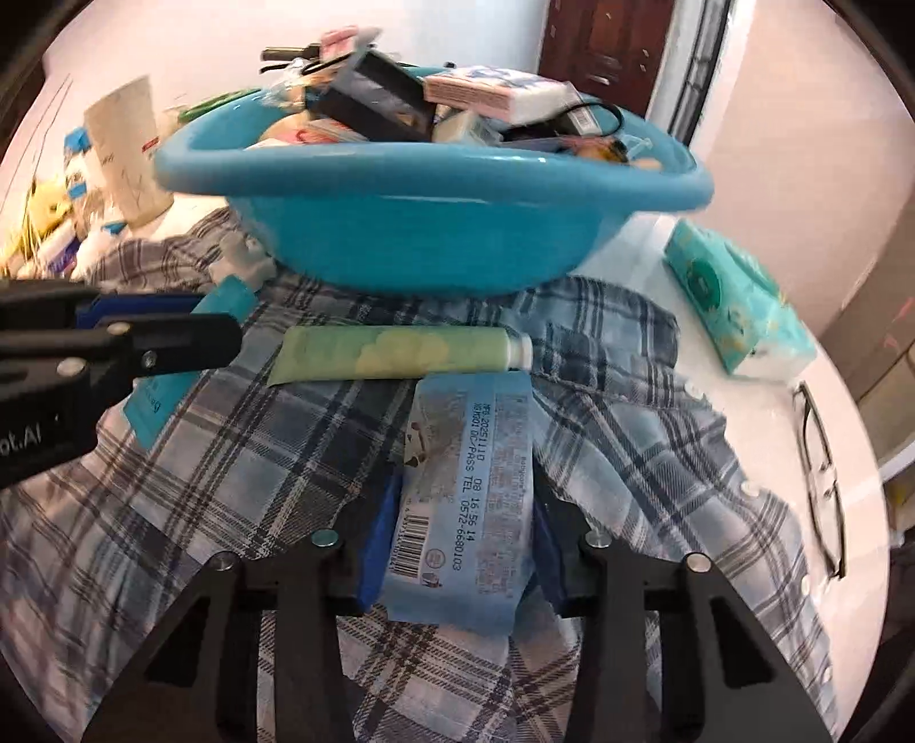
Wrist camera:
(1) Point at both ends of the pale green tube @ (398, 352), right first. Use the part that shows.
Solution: (532, 349) and (266, 357)
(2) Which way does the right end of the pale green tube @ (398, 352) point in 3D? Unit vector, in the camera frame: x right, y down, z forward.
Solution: [1.00, -0.02, -0.03]
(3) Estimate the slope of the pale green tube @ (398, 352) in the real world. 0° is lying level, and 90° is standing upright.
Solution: 6°.
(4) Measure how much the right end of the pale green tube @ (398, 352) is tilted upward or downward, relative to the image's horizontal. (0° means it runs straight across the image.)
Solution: Up by 2°.
